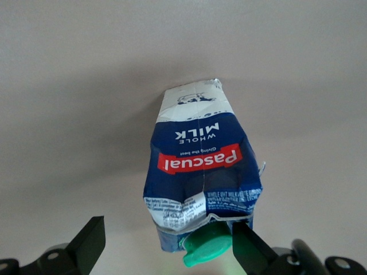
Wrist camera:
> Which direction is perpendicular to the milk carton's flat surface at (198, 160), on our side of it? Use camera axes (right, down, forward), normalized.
x=-0.15, y=-0.85, z=-0.51
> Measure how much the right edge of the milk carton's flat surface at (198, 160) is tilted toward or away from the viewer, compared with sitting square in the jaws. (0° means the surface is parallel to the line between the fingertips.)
toward by 8 degrees
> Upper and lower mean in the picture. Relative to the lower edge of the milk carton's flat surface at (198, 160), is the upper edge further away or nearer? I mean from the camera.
further away
